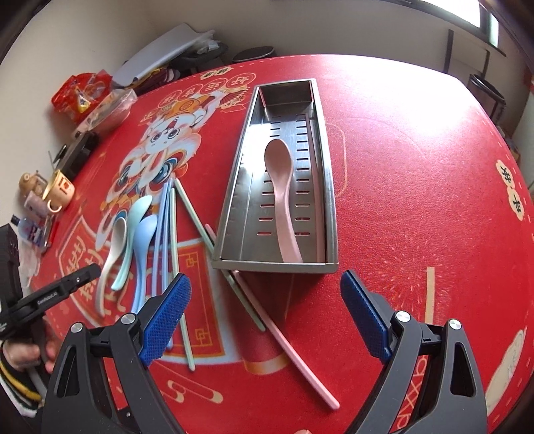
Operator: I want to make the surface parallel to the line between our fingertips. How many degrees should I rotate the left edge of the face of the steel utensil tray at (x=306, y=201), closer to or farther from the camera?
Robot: Turn it closer to the camera by 14 deg
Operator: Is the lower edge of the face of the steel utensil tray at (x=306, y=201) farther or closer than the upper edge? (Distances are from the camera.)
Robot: Closer
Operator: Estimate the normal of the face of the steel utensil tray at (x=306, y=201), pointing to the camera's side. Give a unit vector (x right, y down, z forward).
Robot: x=-0.22, y=-0.46, z=-0.86
